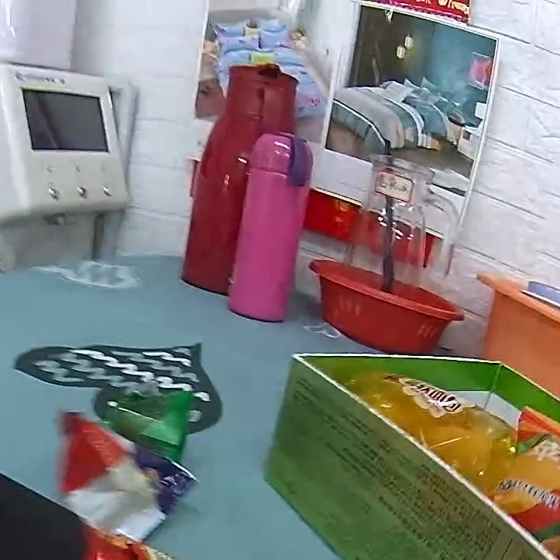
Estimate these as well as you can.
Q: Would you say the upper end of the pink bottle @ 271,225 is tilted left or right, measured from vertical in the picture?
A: Right.
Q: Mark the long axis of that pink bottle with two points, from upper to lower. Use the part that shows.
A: 283,133 and 255,318
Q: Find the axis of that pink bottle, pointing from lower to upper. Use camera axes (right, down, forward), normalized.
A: x=0.20, y=-0.96, z=-0.21
